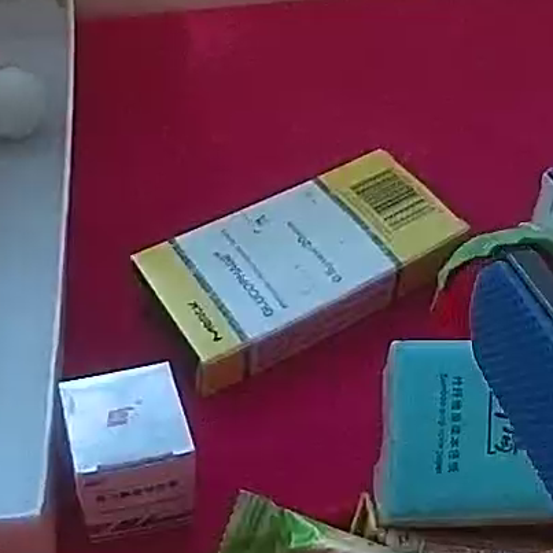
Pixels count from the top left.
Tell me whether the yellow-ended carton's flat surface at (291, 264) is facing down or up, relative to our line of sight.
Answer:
up
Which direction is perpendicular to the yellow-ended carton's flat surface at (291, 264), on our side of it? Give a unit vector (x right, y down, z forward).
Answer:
x=0.04, y=-0.64, z=-0.76
